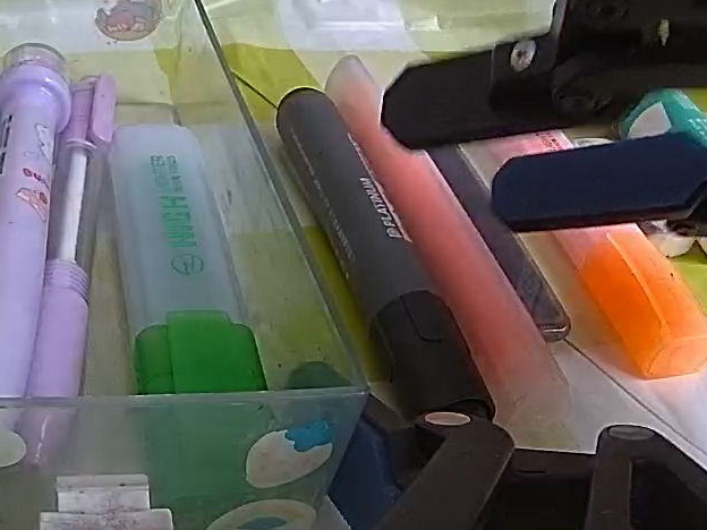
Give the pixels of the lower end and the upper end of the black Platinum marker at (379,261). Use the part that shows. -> (456,434) and (294,90)
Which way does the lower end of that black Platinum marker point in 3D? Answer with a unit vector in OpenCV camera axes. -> (0.29, 0.64, -0.71)
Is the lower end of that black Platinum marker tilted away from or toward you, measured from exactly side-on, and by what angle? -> toward by 48°
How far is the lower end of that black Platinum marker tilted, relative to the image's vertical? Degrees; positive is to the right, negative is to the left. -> 25
